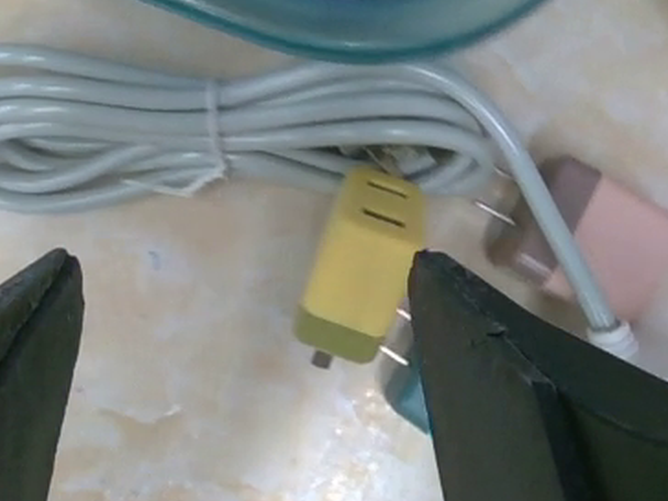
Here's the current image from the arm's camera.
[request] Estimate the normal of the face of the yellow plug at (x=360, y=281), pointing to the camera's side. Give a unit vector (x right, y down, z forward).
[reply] [-0.09, 0.19, -0.98]
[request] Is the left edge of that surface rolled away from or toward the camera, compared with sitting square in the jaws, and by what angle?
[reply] 10° away from the camera.
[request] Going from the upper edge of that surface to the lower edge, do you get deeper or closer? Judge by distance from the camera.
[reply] Deeper.
